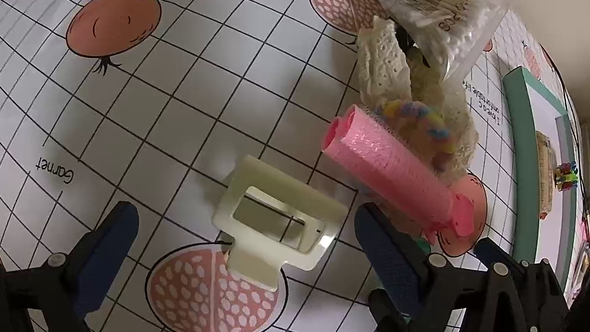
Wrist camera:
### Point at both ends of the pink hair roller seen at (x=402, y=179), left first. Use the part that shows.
(x=330, y=125) and (x=470, y=235)

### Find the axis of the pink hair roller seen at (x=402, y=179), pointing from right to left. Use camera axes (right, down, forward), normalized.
(-0.81, -0.52, -0.27)

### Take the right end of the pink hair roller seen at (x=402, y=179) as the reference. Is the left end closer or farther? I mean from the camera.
Closer.

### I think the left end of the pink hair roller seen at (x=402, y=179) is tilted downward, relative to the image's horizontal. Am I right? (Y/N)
N

